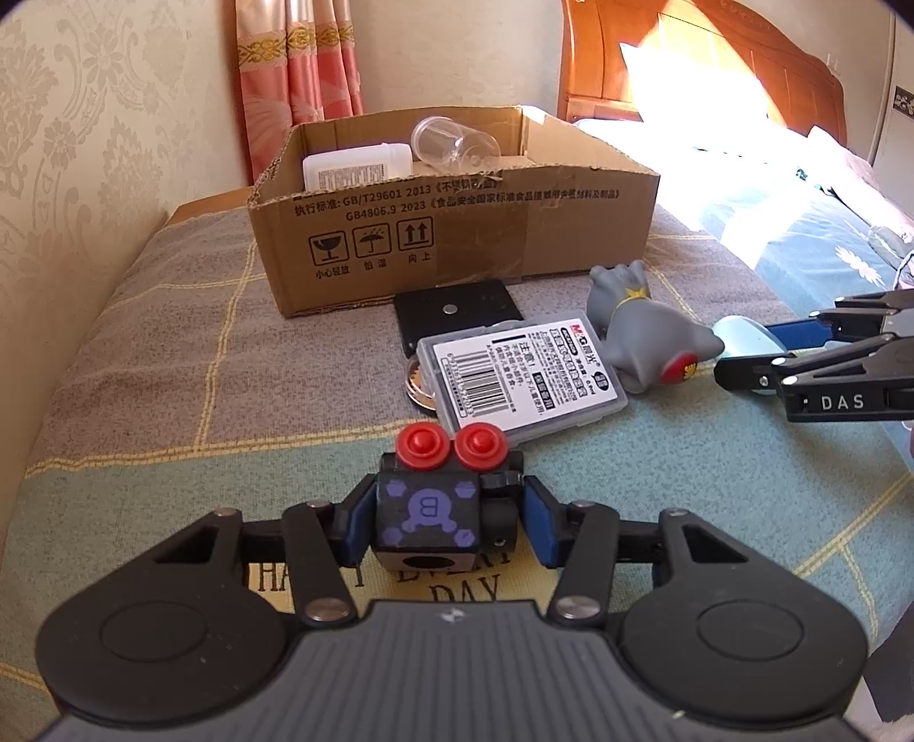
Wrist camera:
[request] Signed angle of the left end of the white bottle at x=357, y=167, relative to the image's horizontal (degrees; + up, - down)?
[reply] -11
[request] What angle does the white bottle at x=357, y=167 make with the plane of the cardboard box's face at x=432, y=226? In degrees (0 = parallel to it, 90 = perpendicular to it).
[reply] 3 deg
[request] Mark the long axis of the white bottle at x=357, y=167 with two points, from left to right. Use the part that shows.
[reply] x=304, y=178 and x=412, y=158
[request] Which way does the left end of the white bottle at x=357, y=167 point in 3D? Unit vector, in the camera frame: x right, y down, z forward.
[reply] x=-0.95, y=0.23, z=-0.19
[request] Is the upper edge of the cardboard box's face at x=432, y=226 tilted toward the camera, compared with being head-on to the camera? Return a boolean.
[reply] true
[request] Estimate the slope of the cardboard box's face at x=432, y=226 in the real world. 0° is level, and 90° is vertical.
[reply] 90 deg
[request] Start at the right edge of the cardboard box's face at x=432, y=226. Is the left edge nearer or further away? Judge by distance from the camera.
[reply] nearer
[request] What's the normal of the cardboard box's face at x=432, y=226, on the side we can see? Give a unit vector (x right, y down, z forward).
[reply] x=0.25, y=0.70, z=-0.67
